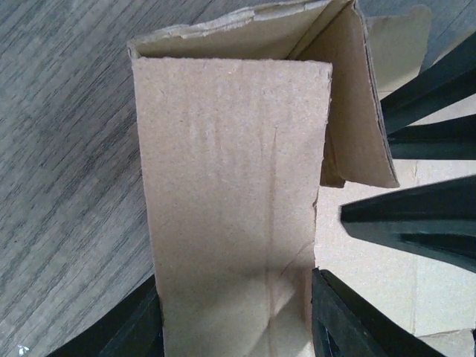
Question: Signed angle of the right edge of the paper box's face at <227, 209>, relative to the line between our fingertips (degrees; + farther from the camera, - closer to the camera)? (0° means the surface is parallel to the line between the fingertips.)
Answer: 19

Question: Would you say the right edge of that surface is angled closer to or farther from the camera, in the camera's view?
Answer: Farther from the camera

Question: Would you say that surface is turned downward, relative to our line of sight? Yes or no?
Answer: Yes

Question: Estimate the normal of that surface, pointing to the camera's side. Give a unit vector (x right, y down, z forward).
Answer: x=0.30, y=0.17, z=-0.94

